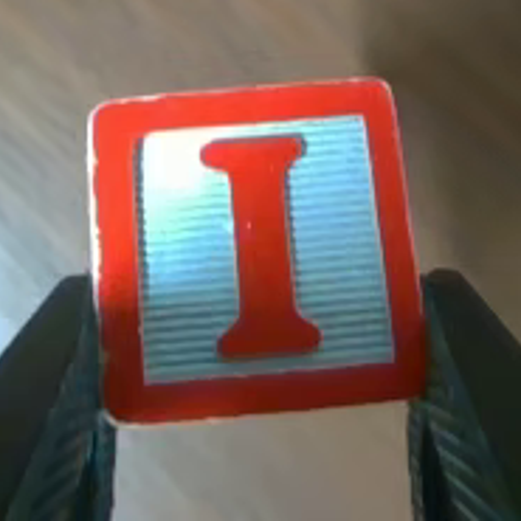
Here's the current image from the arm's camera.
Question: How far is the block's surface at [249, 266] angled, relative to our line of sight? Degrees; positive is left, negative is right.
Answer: 0

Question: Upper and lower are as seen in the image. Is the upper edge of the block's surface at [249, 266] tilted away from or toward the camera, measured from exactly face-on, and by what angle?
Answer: 3 deg toward the camera.

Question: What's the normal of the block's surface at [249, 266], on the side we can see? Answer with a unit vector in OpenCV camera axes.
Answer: (0.01, 0.04, -1.00)

